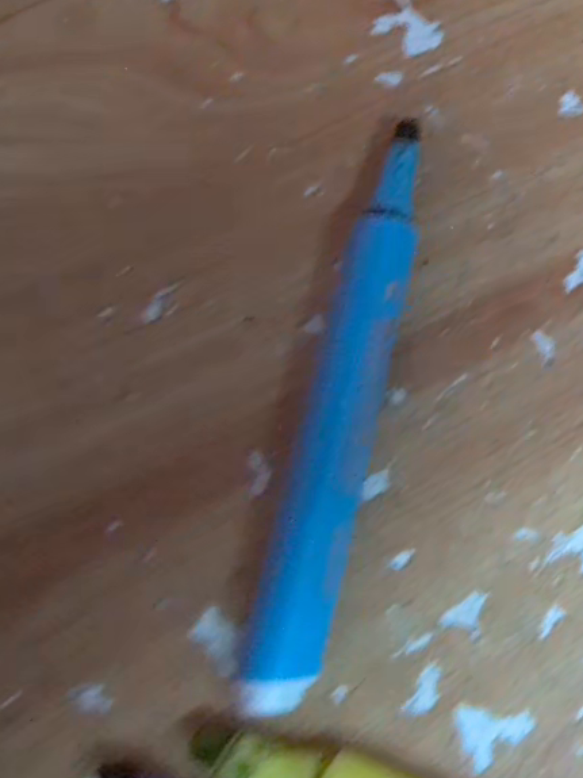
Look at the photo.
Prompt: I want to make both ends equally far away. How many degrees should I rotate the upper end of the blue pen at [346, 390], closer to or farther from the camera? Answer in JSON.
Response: {"turn": "closer", "degrees": 5}

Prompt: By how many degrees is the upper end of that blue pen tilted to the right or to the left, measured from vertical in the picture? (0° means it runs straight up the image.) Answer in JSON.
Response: {"direction": "right", "degrees": 13}

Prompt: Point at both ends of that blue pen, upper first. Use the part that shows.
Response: [409, 120] and [269, 716]

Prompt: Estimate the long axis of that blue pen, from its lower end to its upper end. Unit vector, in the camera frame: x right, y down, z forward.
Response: x=0.17, y=-0.98, z=0.07

